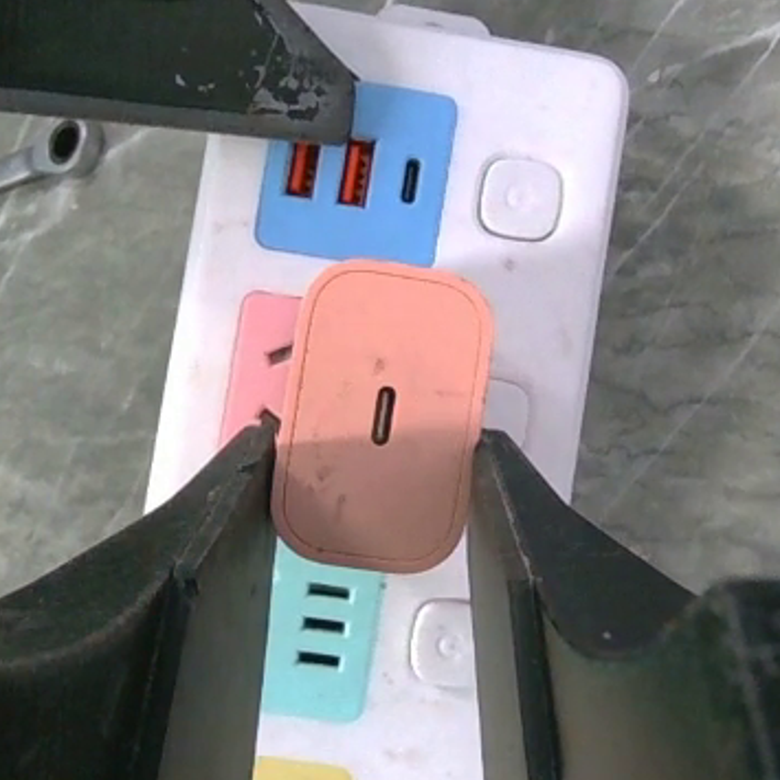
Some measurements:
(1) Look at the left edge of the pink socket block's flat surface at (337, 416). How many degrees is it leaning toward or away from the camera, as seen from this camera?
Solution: 0 degrees
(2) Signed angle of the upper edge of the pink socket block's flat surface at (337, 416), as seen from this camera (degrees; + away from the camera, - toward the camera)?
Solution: -4
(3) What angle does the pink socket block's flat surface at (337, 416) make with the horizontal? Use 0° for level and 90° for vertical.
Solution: 38 degrees
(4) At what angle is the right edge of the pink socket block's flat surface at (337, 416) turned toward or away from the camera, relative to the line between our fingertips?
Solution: 5 degrees away from the camera
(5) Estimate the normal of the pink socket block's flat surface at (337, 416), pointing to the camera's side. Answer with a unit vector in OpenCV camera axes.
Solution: x=0.05, y=0.04, z=-1.00
